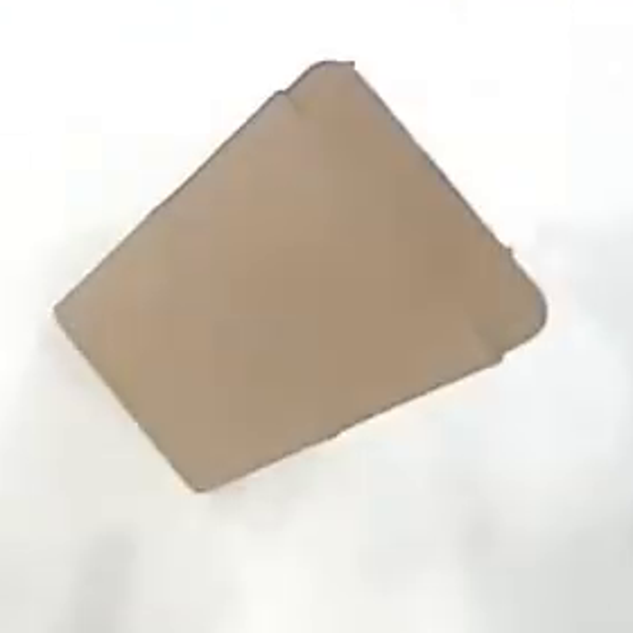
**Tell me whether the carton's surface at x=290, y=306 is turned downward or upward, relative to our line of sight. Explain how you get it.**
Normal (right, down, forward): x=-0.56, y=0.56, z=-0.61
Result: downward

